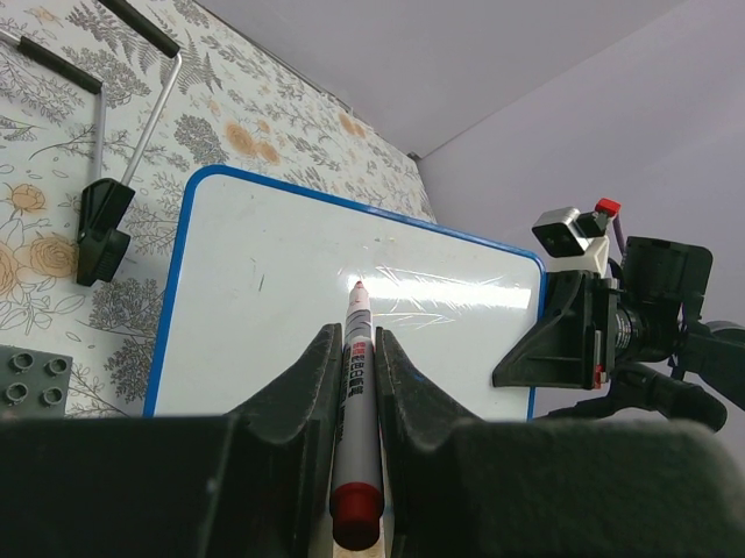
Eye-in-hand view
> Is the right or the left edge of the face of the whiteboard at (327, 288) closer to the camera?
The left edge.
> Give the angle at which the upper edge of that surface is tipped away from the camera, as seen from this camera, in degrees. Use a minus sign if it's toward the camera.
2
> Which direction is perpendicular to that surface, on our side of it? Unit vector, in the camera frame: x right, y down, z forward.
[0.46, -0.04, -0.88]
